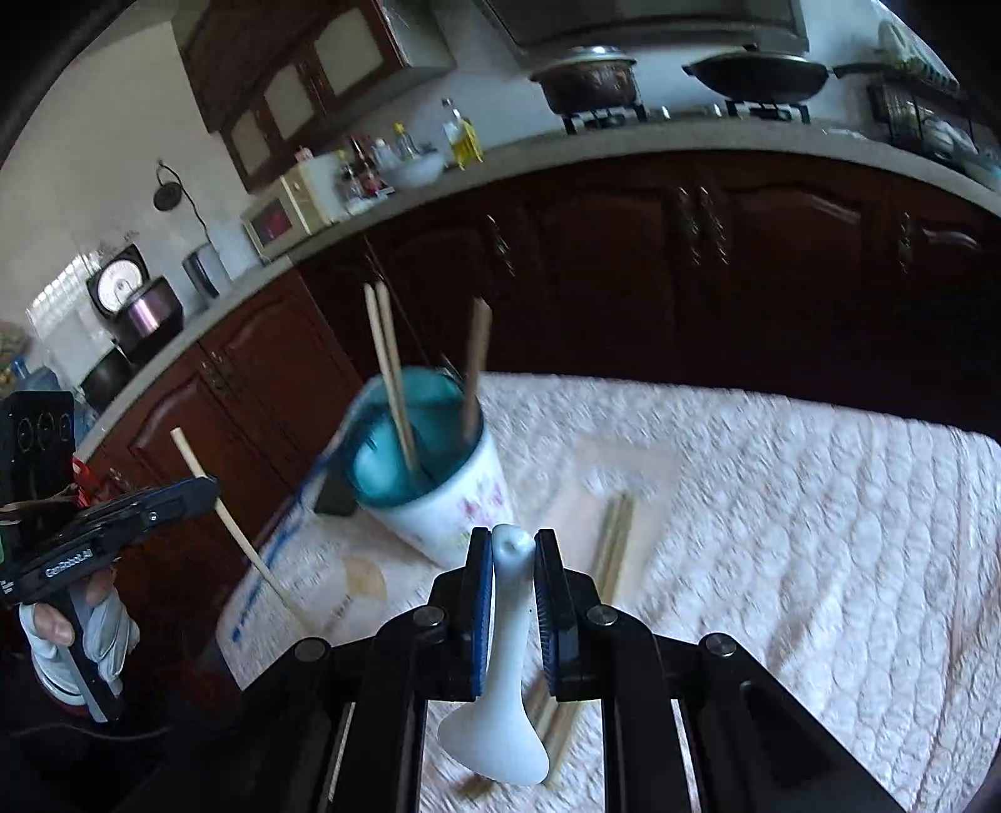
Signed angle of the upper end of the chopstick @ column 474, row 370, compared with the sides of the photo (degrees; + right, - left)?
8

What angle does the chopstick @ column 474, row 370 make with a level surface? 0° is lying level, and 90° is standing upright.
60 deg

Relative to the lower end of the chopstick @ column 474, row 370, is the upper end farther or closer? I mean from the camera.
Closer

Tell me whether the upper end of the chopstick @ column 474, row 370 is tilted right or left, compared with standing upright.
Right

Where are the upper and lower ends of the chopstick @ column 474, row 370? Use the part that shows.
column 484, row 298 and column 465, row 442

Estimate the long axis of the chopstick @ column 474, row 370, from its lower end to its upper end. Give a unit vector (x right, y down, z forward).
x=0.15, y=-0.86, z=-0.48

